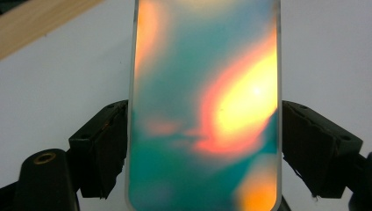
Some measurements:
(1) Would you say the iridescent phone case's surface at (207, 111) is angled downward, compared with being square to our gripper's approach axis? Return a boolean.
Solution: false
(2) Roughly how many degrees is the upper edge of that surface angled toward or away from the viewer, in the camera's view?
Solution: away by 2°
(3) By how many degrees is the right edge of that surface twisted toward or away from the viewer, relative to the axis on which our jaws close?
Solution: 0°
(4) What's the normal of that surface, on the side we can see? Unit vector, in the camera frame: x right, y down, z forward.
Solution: [0.00, -0.06, -1.00]
